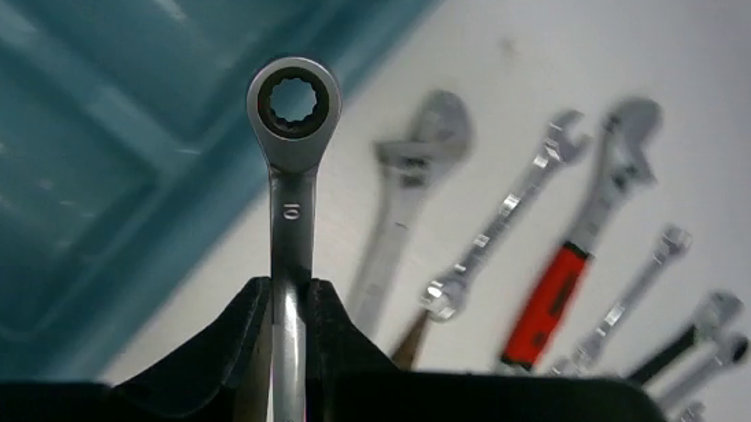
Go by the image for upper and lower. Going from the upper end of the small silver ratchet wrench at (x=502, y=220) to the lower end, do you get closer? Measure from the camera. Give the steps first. Ends: lower (x=428, y=317); upper (x=583, y=114)
Axis, upper to lower (right, down, forward): (-0.60, 0.79, -0.10)
Result: Yep
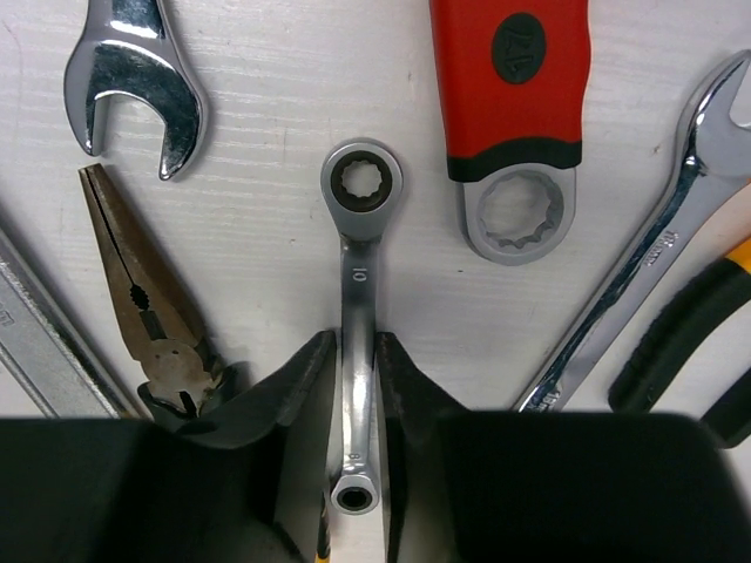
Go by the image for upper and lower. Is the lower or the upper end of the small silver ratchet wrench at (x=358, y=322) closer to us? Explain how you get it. Ends: upper (x=361, y=139); lower (x=356, y=514)
Axis, lower to upper (right, down, forward): (0.03, -0.92, -0.40)
Result: The upper end
